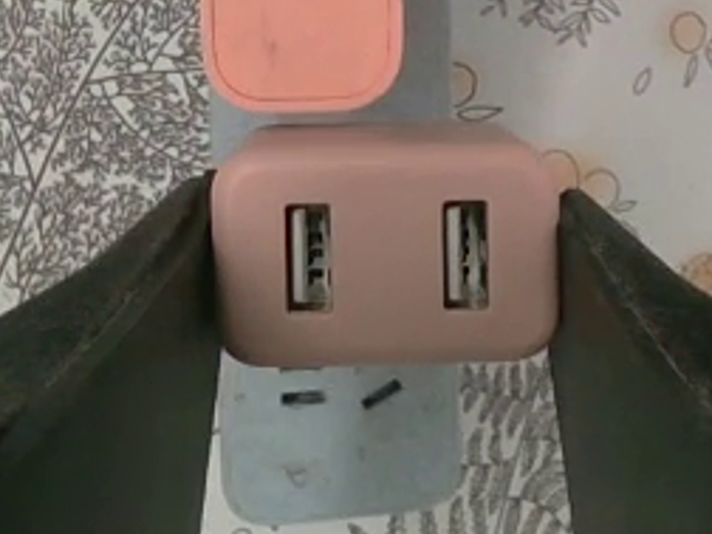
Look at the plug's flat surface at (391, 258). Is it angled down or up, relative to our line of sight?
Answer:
Down.
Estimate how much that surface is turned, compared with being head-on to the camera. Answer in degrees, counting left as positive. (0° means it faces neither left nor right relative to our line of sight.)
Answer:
-5
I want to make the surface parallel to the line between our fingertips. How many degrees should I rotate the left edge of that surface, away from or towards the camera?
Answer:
Turn it 5 deg away from the camera.
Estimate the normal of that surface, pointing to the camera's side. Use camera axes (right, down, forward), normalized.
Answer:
(0.05, 0.17, -0.98)
